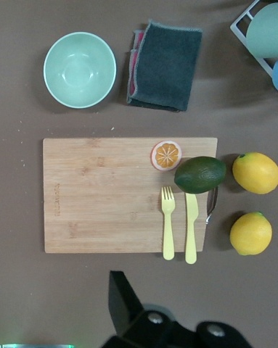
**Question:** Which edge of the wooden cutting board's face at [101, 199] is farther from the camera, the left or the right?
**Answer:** right

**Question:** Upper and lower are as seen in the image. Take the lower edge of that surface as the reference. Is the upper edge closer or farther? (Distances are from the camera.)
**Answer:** closer

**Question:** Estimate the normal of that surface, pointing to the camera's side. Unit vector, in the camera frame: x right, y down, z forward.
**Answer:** x=0.27, y=0.23, z=-0.93

